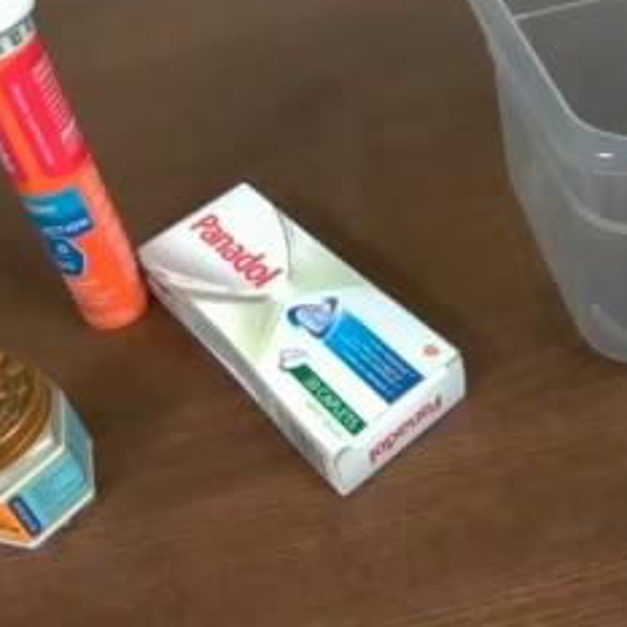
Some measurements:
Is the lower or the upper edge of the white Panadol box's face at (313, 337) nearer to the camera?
lower

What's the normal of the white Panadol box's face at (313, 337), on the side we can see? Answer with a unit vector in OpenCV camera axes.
x=-0.17, y=-0.63, z=-0.76

